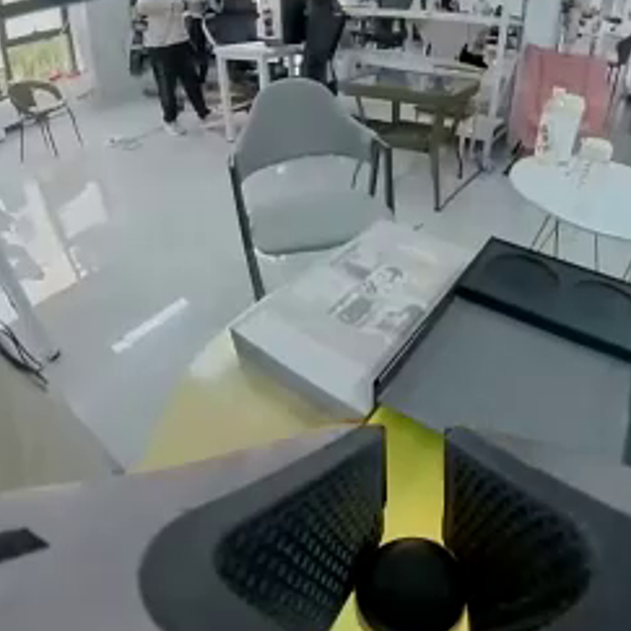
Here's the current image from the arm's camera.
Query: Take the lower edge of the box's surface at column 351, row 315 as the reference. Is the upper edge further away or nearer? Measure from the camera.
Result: further away
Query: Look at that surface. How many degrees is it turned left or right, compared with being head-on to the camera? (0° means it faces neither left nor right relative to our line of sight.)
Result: 1° left
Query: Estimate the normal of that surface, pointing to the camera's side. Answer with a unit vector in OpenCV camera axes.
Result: [-0.07, -0.70, -0.71]
